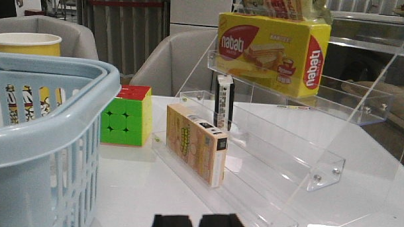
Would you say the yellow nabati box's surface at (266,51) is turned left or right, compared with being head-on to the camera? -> Left.
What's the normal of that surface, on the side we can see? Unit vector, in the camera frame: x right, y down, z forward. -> x=-0.83, y=0.19, z=-0.52
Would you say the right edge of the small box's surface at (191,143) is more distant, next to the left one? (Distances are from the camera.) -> No.
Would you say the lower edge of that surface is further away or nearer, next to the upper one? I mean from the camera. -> Further away.
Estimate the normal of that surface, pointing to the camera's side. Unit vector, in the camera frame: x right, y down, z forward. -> x=-0.85, y=0.11, z=-0.51
